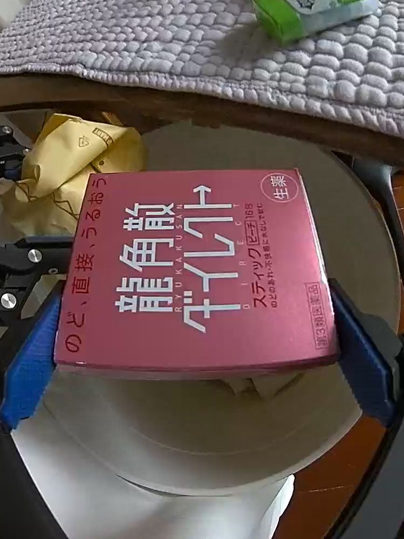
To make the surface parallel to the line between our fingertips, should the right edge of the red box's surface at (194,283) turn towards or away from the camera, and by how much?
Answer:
0°.
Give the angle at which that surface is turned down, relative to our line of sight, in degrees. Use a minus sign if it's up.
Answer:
-21
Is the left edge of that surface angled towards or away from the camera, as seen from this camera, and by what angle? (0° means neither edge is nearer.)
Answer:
Away by 1°.
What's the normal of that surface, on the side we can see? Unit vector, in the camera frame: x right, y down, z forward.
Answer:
x=0.00, y=-0.39, z=-0.92
